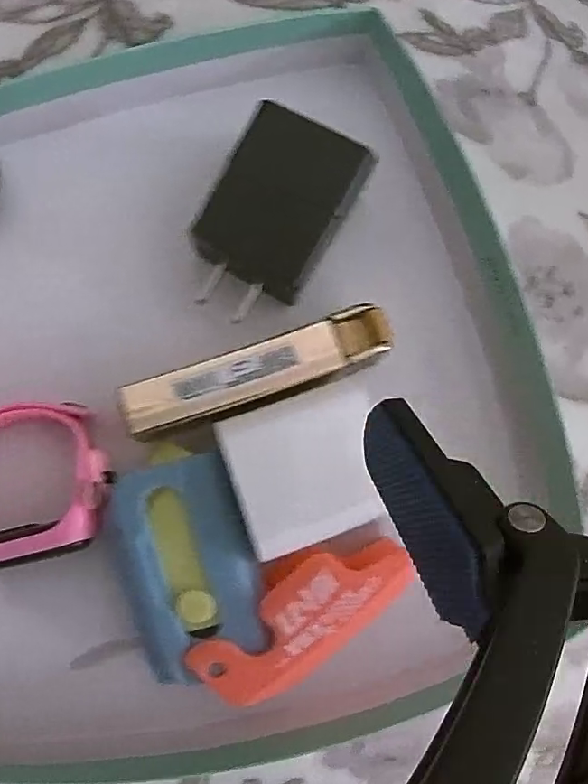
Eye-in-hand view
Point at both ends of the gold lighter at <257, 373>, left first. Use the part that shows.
<122, 416> and <391, 325>
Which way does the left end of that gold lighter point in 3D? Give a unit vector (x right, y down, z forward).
[-0.93, 0.32, -0.17]
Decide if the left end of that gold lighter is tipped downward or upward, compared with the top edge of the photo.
Down.
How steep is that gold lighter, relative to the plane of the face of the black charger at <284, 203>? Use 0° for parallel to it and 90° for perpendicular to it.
6 deg.
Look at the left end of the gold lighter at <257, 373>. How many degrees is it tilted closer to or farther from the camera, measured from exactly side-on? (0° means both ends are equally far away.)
Closer by 7 deg.
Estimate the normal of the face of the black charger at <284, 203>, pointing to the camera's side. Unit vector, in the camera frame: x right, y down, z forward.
[0.07, 0.00, -1.00]
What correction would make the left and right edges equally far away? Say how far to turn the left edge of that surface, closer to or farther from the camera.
Turn it farther from the camera by 3 deg.
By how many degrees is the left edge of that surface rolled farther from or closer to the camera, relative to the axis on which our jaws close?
Farther by 9 deg.
